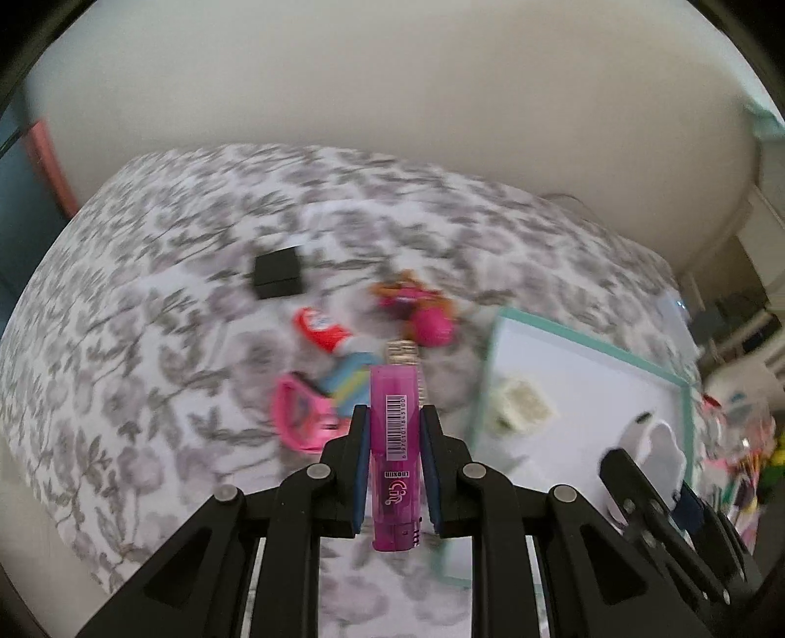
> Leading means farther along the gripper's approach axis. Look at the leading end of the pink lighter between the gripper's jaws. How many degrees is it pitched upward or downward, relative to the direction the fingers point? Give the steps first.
Ends: upper column 392, row 364; lower column 400, row 550
Axis, lower to upper (right, down, forward): [-0.04, -0.98, 0.18]
Fingers: [-0.02, -0.21, 0.98]
Result: Up by 68 degrees
